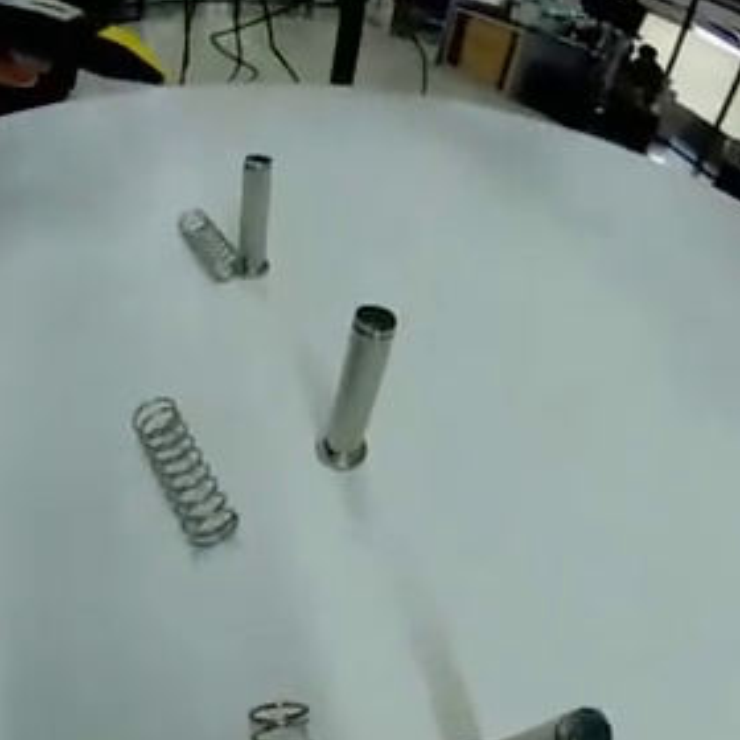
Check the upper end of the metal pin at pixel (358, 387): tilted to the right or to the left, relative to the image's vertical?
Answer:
Right.
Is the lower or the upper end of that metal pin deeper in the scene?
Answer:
The lower end.
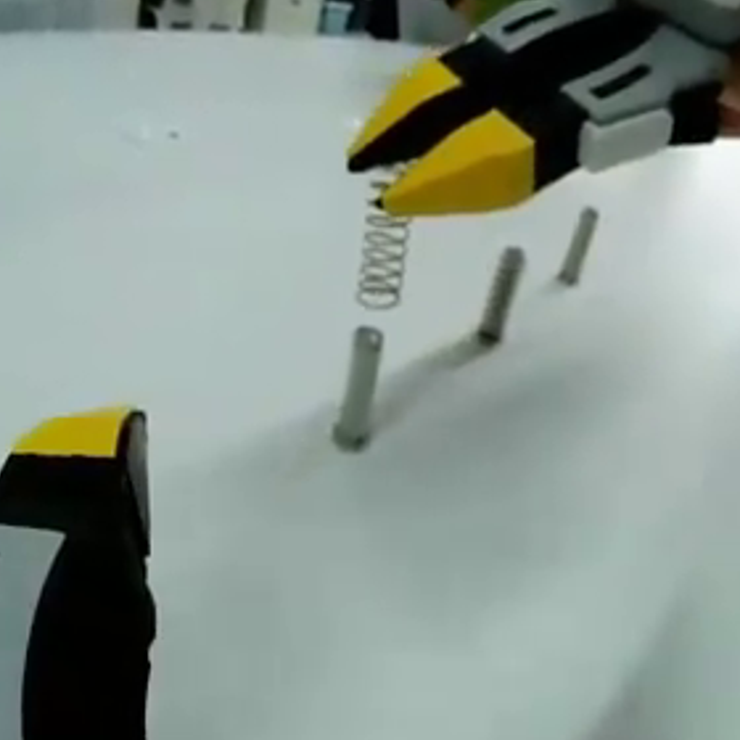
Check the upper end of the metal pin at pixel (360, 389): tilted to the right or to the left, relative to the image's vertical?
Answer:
Right.
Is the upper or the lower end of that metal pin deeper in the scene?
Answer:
The lower end.
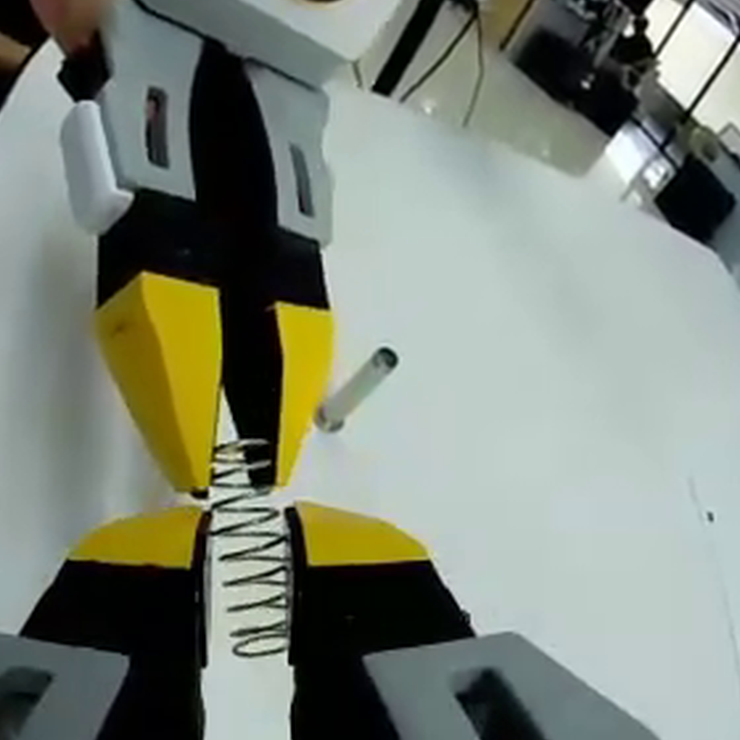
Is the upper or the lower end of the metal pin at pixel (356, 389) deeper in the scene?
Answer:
The lower end.
